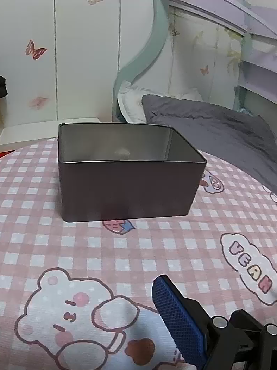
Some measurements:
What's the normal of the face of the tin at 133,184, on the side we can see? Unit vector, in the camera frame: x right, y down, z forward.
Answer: (0.28, 0.58, -0.77)
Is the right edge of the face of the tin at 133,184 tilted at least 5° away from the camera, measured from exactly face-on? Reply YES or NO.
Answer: YES
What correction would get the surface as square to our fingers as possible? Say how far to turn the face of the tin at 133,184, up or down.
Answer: Turn it 28° up.
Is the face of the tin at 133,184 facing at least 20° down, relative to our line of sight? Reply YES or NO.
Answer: YES
